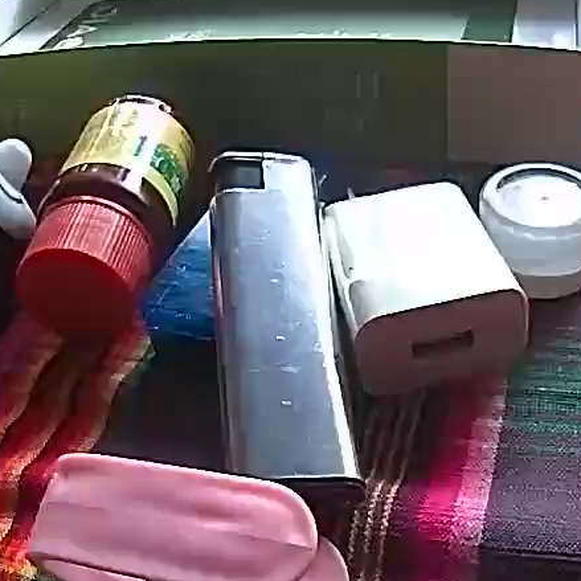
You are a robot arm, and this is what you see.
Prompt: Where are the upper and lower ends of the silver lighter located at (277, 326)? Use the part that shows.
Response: (262, 147) and (297, 505)

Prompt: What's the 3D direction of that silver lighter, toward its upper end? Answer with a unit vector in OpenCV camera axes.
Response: [-0.09, -0.77, 0.63]

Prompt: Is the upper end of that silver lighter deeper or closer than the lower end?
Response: deeper

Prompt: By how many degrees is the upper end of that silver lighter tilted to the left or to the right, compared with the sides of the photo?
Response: to the left by 6 deg

